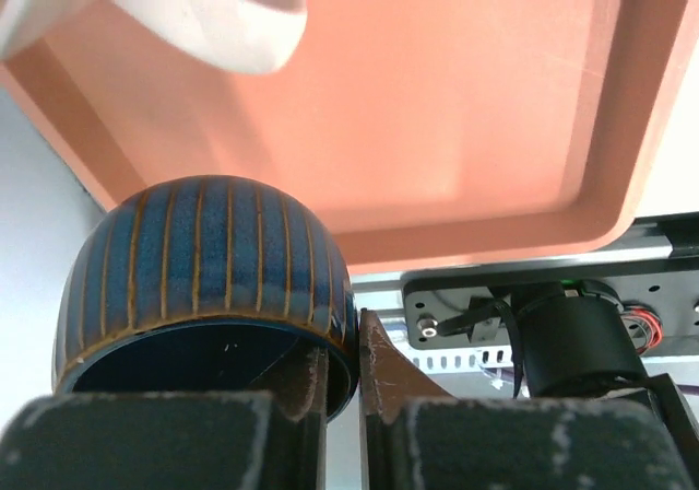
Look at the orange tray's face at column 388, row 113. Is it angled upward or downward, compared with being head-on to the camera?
down
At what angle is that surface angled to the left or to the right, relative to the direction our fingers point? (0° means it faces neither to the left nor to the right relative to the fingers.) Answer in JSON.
{"direction": "left", "degrees": 3}
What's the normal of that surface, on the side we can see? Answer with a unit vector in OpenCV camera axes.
[-0.05, 0.69, -0.73]
